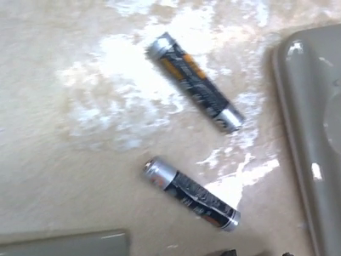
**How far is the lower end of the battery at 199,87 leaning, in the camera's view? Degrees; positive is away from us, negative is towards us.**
5

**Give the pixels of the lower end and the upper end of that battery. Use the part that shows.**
238,129 and 156,40

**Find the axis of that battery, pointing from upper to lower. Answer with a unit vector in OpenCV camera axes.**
x=0.71, y=0.70, z=0.11

